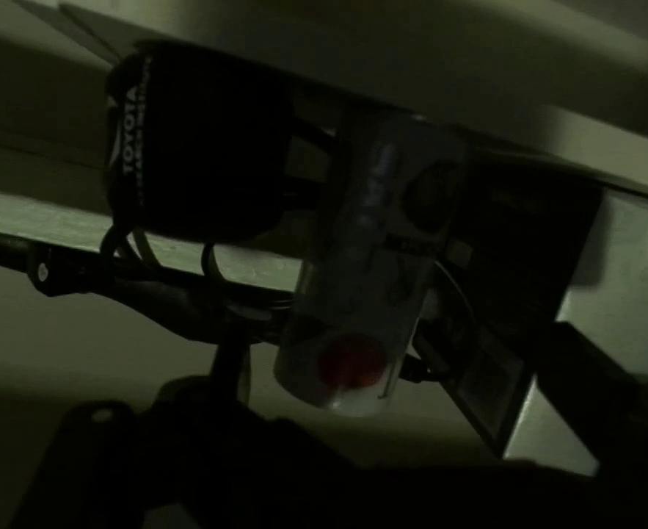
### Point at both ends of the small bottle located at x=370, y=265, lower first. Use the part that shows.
x=326, y=409 and x=416, y=117

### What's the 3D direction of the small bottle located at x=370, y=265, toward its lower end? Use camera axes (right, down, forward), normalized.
(-0.28, 0.95, 0.17)

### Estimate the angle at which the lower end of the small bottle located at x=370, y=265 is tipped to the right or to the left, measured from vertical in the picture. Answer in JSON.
{"direction": "left", "degrees": 17}

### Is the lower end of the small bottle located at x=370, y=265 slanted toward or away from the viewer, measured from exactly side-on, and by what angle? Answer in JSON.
{"direction": "away", "degrees": 9}

